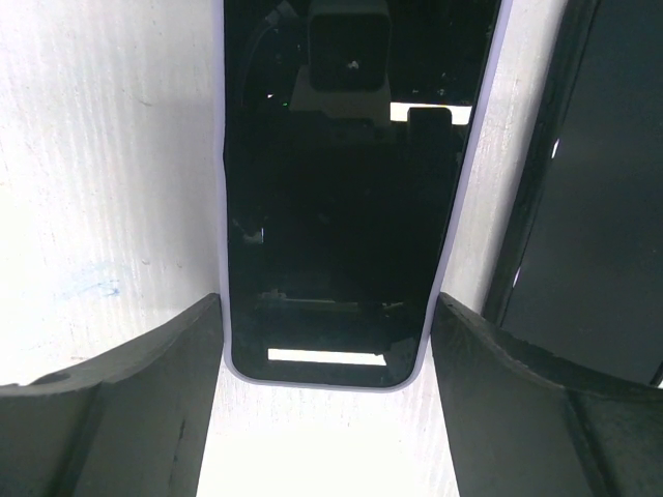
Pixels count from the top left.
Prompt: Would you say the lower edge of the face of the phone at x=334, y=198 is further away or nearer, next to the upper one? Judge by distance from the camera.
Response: further away

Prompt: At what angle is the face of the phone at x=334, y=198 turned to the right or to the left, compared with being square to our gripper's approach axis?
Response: 0 degrees

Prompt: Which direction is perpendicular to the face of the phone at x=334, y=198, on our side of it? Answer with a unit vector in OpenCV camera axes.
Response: x=-0.01, y=0.41, z=-0.91

